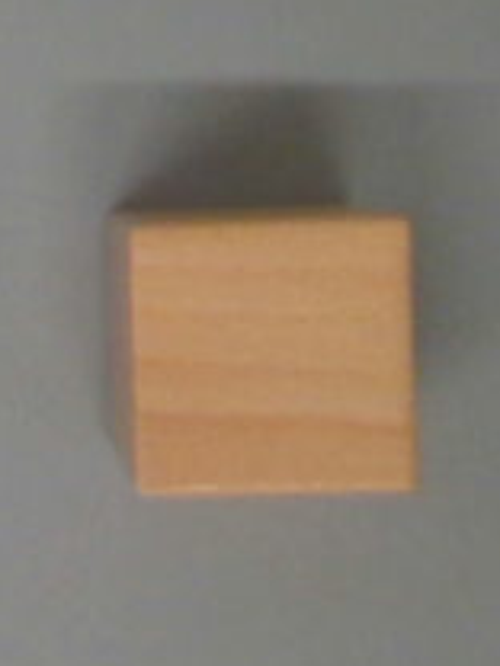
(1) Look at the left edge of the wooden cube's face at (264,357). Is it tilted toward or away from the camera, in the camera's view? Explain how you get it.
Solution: Normal (right, down, forward): x=0.15, y=0.11, z=-0.98
Result: Toward.
